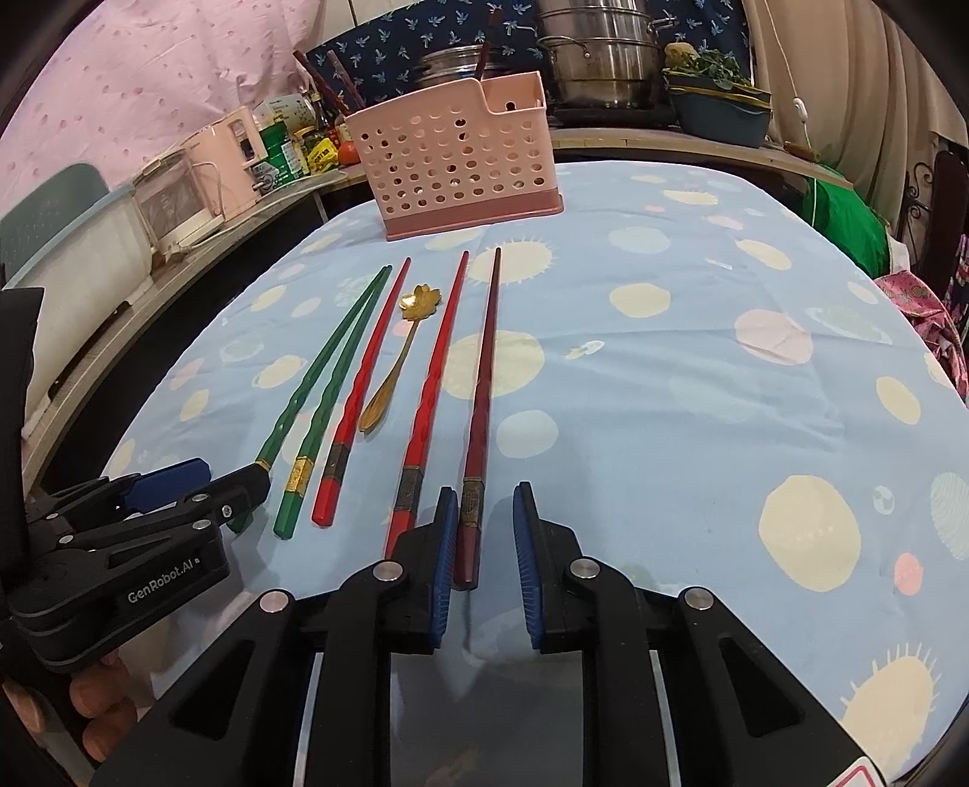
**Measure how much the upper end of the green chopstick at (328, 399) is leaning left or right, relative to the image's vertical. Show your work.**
Ends: upper (390, 266); lower (281, 538)
Result: right by 22°

